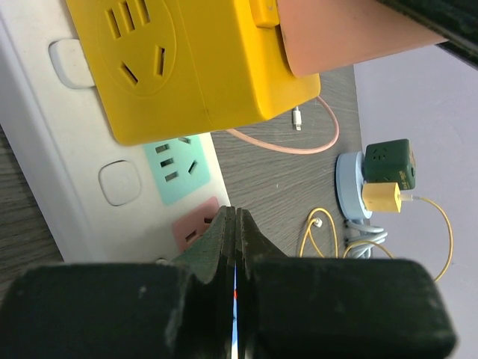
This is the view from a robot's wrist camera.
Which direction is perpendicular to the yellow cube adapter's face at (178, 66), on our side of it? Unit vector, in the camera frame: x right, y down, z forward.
x=-0.45, y=0.38, z=-0.81
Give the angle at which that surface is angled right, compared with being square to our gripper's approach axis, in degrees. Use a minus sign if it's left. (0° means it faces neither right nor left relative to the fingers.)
-29
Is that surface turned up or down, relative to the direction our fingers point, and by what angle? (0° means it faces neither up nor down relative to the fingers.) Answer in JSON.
{"direction": "up", "degrees": 25}
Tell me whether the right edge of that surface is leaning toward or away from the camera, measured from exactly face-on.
toward
